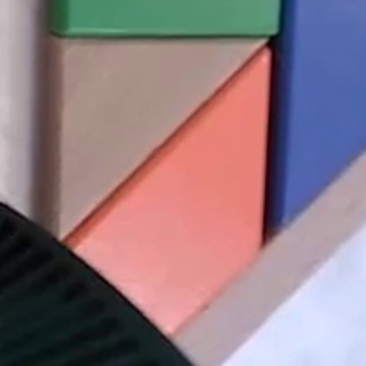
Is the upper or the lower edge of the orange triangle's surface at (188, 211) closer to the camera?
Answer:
Upper
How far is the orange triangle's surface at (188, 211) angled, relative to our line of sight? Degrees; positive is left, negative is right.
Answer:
-22
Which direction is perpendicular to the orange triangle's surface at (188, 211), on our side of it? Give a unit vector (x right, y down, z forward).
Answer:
x=0.35, y=0.27, z=-0.90
